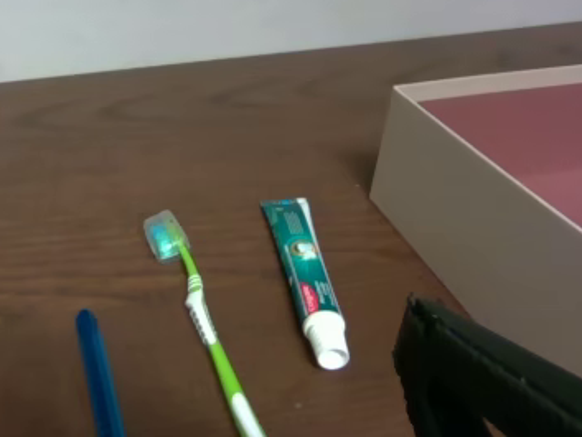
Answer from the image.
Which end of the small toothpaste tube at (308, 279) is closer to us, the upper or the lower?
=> The lower end.
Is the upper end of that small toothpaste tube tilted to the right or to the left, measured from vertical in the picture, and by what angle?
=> To the left by 17°.
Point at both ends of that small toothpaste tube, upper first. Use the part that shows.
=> (282, 196) and (336, 369)
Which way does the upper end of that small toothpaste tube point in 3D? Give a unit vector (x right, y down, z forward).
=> (-0.18, -0.63, 0.75)
